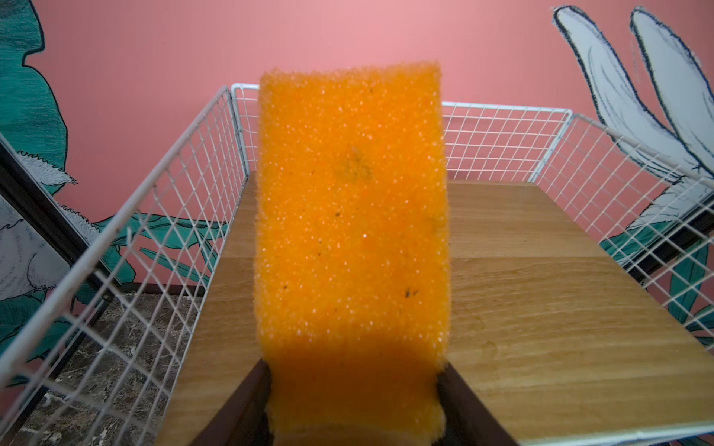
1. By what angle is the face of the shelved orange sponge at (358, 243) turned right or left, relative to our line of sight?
1° right
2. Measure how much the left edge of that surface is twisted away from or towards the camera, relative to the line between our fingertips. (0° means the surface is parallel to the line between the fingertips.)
1° away from the camera
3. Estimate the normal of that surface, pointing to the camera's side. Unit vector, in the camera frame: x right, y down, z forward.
[0.01, -0.07, -1.00]
